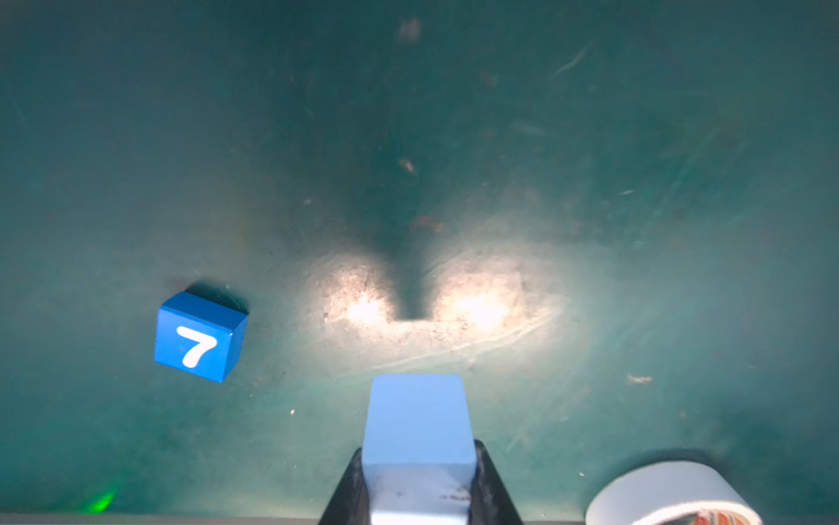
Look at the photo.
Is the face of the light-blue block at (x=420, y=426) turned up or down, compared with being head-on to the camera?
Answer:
up
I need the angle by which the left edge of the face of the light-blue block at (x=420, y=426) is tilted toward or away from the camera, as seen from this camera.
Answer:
4° toward the camera
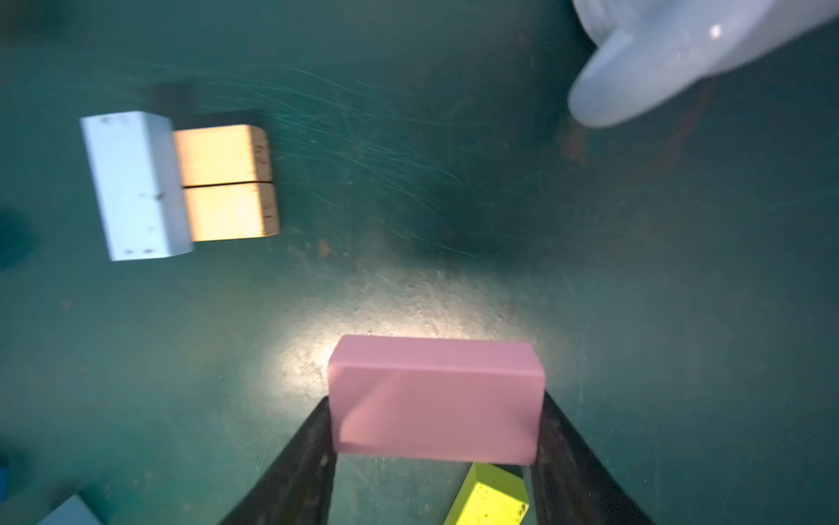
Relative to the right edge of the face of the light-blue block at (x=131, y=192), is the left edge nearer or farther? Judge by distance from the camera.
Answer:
farther
